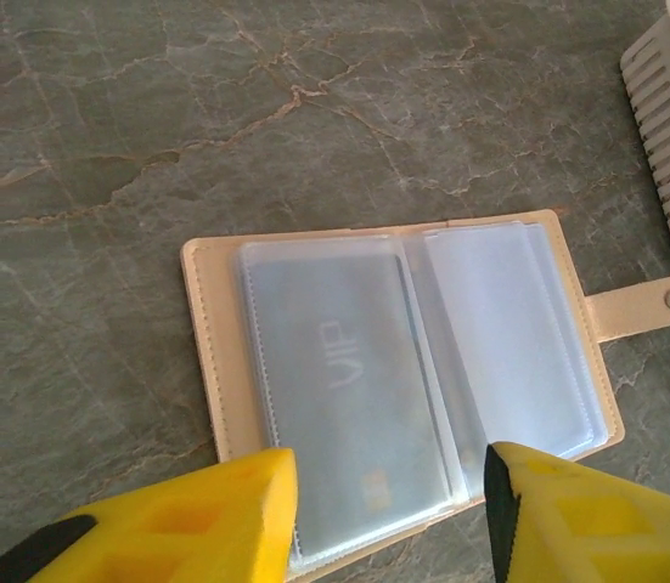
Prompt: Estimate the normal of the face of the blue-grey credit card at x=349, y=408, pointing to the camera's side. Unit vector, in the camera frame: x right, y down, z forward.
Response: [0.36, -0.22, -0.91]

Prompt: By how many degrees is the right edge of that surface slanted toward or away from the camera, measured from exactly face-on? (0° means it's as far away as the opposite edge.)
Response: 22° away from the camera

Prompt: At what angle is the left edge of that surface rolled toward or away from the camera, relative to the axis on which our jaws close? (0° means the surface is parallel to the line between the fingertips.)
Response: 28° toward the camera

